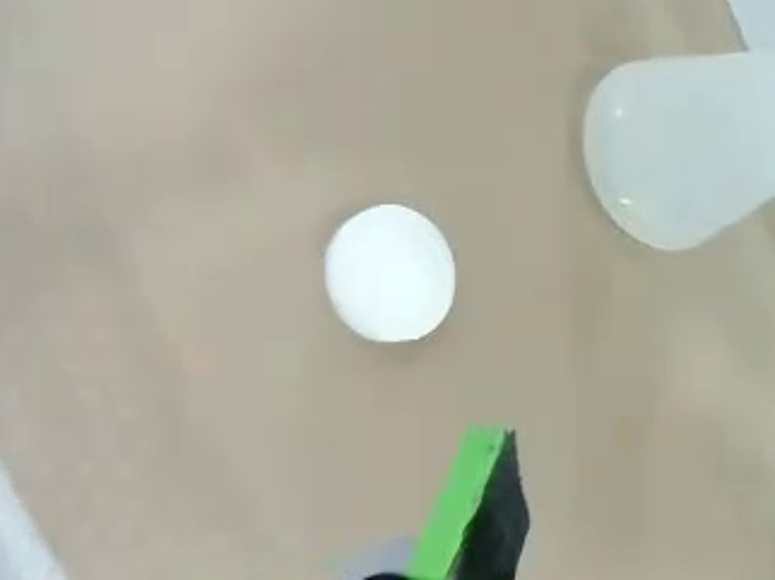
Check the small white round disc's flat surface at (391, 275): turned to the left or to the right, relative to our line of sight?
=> Right.
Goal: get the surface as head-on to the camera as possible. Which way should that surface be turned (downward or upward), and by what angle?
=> Turn it 12 degrees down.
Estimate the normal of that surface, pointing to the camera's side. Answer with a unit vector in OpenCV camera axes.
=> x=0.53, y=-0.16, z=-0.83
